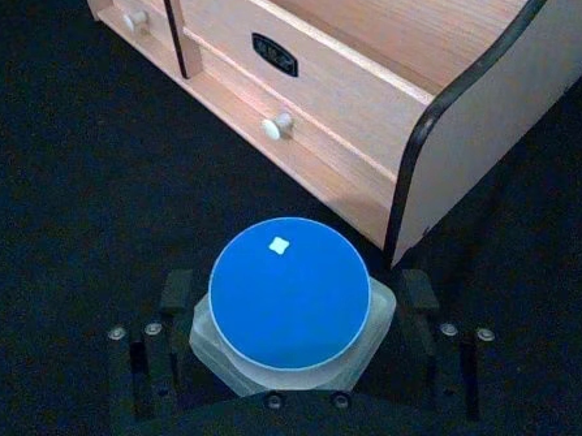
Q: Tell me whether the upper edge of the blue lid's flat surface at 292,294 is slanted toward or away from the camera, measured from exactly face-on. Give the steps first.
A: Normal (right, down, forward): (-0.03, -0.54, -0.84)
Result: Away from the camera.
